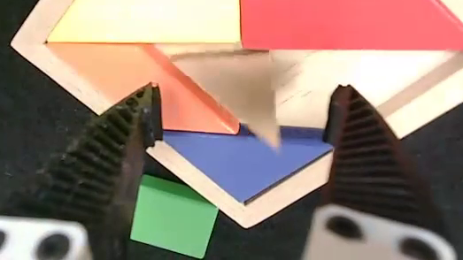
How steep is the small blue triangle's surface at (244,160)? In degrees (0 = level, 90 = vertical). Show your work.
Normal (right, down, forward): x=-0.05, y=0.65, z=-0.76
Up: x=-0.02, y=0.65, z=-0.76
Result: 2°
